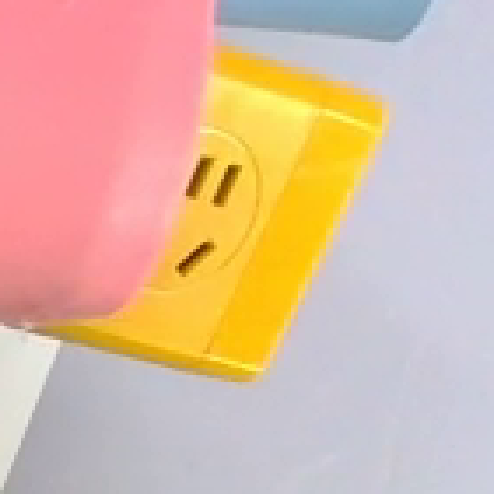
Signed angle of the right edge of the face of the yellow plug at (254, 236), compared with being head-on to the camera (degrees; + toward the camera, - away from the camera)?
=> -15
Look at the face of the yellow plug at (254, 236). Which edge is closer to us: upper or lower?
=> Upper.
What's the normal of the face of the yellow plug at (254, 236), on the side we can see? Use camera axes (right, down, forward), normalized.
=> (0.25, 0.26, -0.93)
